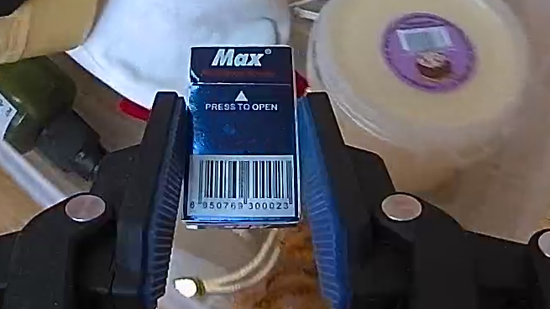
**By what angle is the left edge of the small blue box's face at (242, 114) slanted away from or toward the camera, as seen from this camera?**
toward by 1°

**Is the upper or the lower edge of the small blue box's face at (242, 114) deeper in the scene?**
upper

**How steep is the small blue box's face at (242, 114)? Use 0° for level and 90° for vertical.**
8°

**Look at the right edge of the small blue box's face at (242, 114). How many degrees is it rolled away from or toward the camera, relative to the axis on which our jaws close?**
0°

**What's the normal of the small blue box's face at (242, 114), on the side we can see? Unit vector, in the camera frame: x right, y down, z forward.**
x=0.08, y=-0.32, z=-0.95

